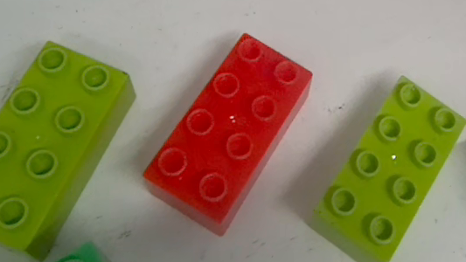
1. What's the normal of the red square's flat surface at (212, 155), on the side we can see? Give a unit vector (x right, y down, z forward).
x=-0.01, y=-0.37, z=-0.93
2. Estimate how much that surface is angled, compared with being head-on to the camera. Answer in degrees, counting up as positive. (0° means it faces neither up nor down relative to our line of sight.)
20
